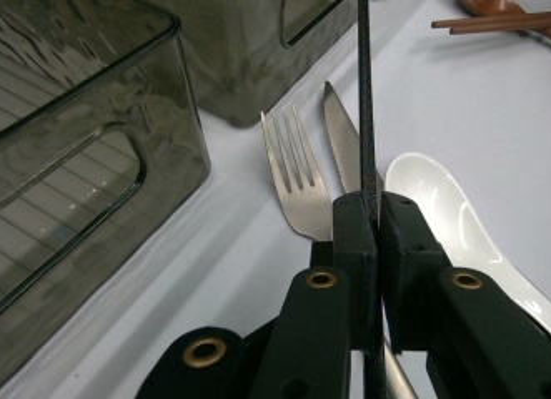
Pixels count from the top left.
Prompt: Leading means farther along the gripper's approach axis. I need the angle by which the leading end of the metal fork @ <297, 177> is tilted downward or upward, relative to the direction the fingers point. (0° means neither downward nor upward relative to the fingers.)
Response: 42° up

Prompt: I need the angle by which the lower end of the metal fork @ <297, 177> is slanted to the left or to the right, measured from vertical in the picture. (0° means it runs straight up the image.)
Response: 19° right

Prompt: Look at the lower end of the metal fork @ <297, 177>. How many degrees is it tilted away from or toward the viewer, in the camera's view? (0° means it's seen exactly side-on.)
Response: 36° toward

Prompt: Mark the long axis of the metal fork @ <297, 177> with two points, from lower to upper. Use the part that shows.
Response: <319, 243> and <274, 109>

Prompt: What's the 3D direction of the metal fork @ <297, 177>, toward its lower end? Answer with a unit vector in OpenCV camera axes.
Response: x=0.23, y=0.82, z=-0.53

